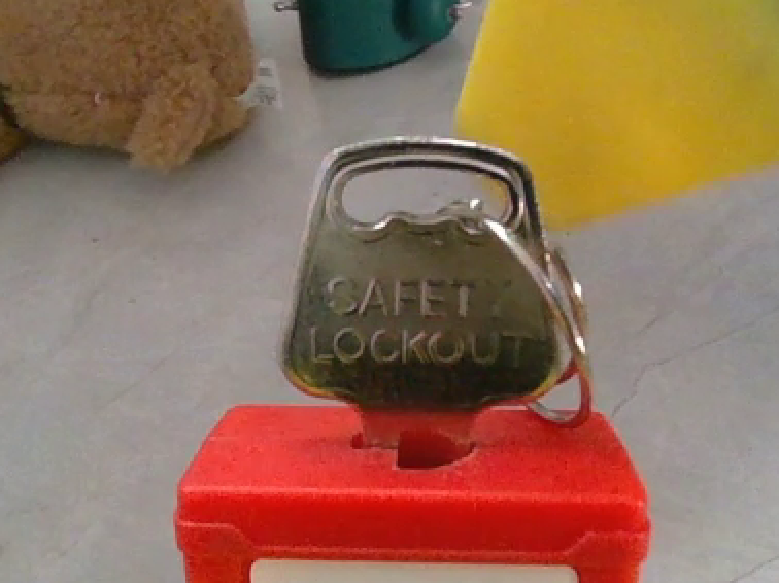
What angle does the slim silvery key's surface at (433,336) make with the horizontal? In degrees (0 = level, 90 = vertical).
36 deg
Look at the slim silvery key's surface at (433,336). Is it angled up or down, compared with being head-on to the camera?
Up
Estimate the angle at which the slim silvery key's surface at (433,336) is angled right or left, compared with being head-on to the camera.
Left by 4 deg
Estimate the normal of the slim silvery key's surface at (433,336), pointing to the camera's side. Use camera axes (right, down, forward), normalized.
x=-0.12, y=-0.20, z=-0.97
